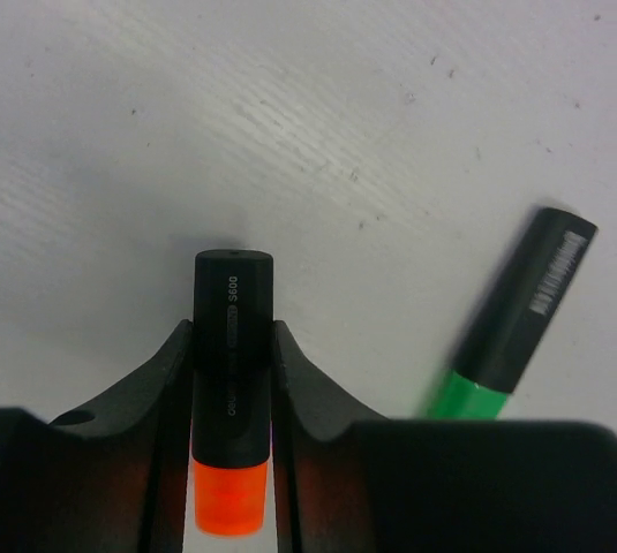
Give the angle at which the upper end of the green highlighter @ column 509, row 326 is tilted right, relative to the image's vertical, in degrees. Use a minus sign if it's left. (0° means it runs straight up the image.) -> 28
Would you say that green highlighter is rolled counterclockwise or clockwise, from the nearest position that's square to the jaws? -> Clockwise.
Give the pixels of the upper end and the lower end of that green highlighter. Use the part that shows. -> column 569, row 213 and column 452, row 431
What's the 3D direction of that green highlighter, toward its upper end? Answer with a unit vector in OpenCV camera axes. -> [0.40, -0.91, -0.13]
